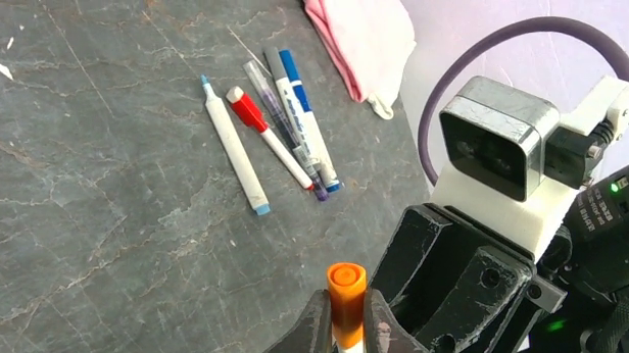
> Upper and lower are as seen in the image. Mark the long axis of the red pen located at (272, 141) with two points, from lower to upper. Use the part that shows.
(312, 189) and (229, 89)
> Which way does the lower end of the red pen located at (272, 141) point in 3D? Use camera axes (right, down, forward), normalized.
(0.54, 0.67, 0.50)
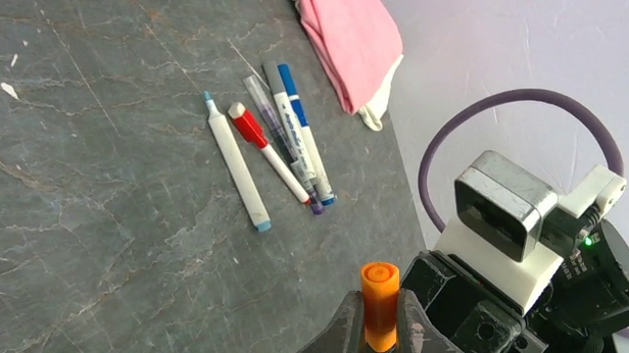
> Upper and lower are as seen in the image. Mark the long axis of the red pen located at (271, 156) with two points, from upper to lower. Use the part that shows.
(231, 105) and (309, 204)
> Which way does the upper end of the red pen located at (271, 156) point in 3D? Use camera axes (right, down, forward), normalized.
(-0.49, -0.69, -0.54)
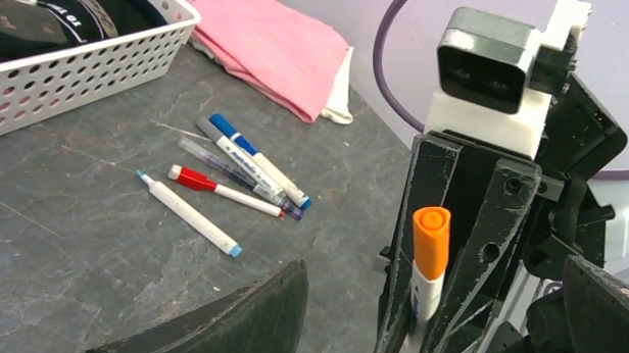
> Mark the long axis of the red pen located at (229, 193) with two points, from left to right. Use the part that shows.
(170, 170) and (283, 214)
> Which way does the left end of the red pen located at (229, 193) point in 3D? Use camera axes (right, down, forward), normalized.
(-0.84, -0.40, -0.36)
